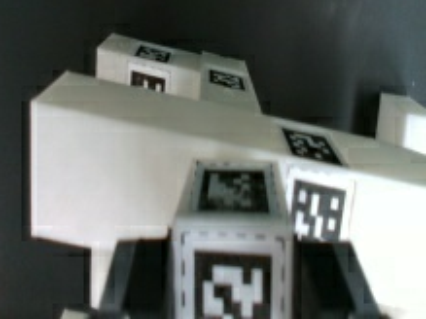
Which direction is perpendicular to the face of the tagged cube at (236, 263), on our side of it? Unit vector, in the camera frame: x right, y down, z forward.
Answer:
[-0.02, 0.30, -0.95]
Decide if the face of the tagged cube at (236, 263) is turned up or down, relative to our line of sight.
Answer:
down
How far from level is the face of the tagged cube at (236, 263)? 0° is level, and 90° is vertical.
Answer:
4 deg
